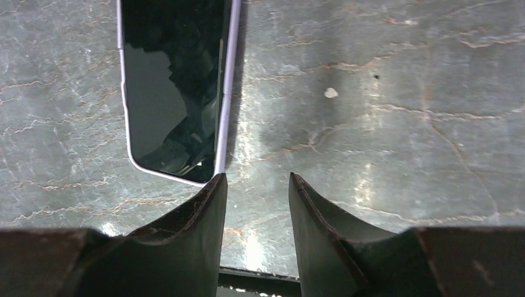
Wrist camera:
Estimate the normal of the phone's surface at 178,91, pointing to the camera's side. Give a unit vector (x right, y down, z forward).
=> (-0.17, 0.33, -0.93)
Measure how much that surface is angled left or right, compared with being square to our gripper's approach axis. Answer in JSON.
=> {"direction": "left", "degrees": 12}
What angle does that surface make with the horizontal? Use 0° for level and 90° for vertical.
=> 3°
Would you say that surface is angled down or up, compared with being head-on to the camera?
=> Down
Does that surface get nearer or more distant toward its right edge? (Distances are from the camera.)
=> Nearer
